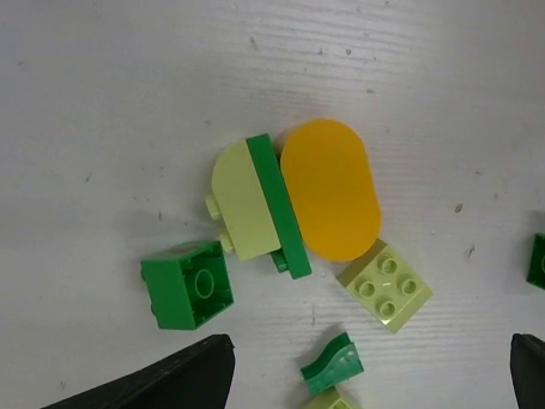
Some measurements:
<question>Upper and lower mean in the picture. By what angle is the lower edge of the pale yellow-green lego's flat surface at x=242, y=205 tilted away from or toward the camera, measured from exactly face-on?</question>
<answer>7° away.</answer>
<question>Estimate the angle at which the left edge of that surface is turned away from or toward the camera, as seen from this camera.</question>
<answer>3° toward.</answer>
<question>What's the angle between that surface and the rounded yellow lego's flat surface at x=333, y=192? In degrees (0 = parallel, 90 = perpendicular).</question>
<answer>1°.</answer>
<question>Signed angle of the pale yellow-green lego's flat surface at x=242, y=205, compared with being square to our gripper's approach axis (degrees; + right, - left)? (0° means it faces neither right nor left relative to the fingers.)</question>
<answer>23</answer>
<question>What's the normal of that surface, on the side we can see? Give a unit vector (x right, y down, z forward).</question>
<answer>[0.11, 0.11, -0.99]</answer>
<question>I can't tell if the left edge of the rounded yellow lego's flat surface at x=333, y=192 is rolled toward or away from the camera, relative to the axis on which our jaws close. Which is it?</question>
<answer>Toward.</answer>
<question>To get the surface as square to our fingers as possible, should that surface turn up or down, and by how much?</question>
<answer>Turn it 32° down.</answer>
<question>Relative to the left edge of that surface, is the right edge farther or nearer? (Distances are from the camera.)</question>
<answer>Farther.</answer>
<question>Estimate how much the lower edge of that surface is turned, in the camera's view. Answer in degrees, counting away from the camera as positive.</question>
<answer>6</answer>
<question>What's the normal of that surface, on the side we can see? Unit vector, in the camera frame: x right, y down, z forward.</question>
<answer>[0.11, 0.12, -0.99]</answer>
